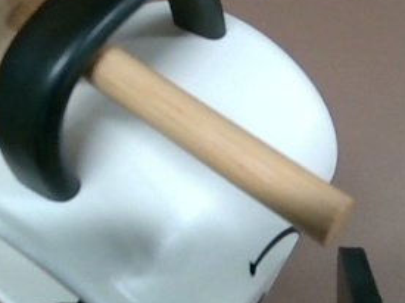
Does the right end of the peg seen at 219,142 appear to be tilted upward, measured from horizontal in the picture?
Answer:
Nope
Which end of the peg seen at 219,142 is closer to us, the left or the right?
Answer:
Right
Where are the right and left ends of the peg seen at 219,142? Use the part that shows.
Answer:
344,223 and 93,61
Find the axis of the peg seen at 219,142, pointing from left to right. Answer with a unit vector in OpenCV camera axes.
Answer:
x=0.79, y=0.52, z=-0.33
